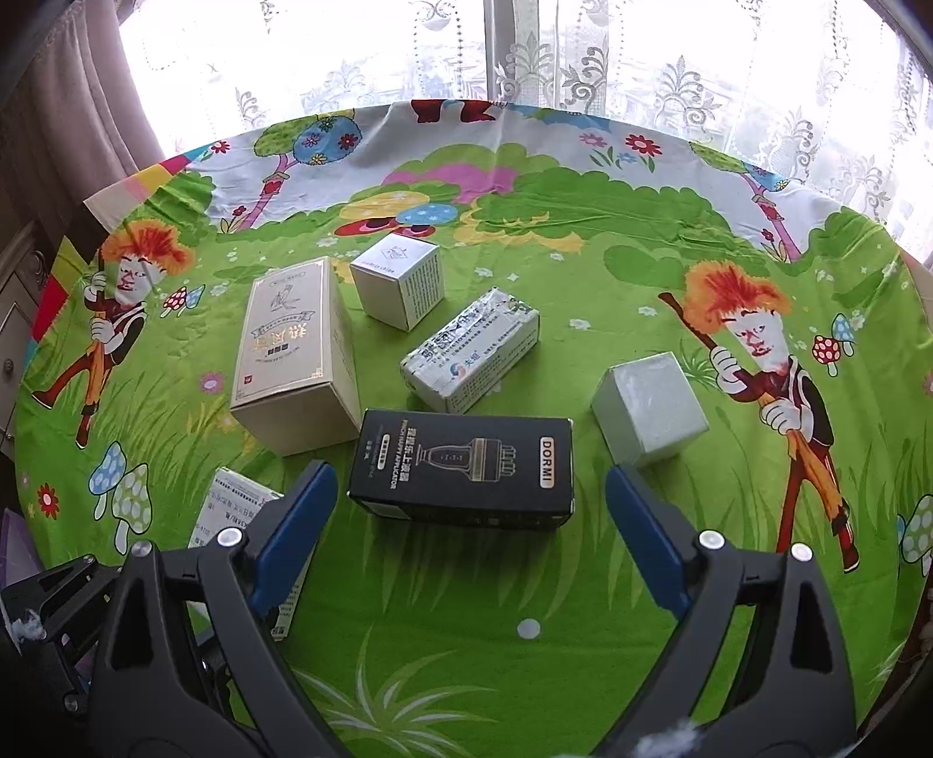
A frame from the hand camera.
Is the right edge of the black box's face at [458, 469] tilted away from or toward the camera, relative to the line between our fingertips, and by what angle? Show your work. Normal (right, down, forward): x=-0.07, y=-0.53, z=-0.85
Line between the fingertips: x=1.00, y=0.00, z=-0.01
Result: 3° toward
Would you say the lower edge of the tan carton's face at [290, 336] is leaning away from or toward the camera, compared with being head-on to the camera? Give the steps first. Normal (right, down, forward): x=-0.05, y=-0.57, z=-0.82
Result: toward
